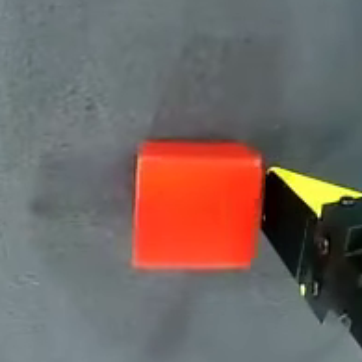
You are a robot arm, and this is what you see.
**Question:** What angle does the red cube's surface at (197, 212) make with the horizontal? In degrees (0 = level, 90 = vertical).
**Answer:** 2°

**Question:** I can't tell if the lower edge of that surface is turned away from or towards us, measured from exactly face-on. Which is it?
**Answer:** away

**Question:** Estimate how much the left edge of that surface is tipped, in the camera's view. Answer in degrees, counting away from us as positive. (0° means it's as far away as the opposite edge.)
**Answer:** -5

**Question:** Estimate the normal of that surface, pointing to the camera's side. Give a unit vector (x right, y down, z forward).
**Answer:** [0.05, 0.23, -0.97]

